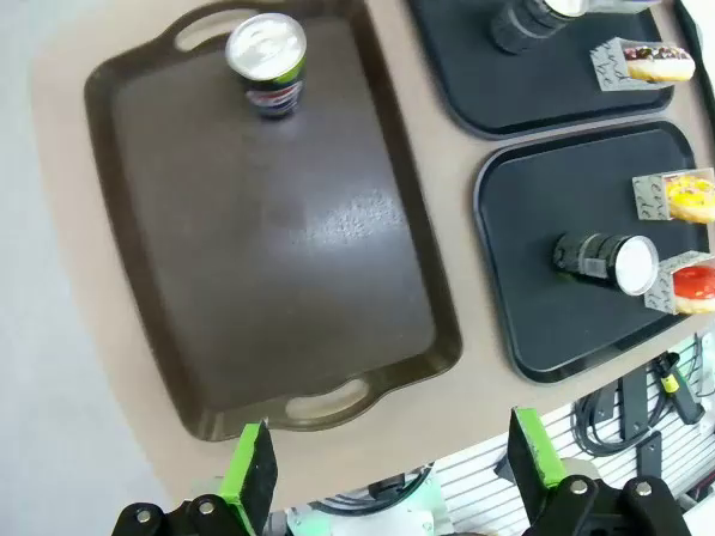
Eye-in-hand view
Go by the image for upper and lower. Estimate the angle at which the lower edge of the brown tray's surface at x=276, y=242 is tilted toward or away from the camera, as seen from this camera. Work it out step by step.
Normal (right, down, forward): x=0.11, y=0.11, z=-0.99
Result: away by 3 deg
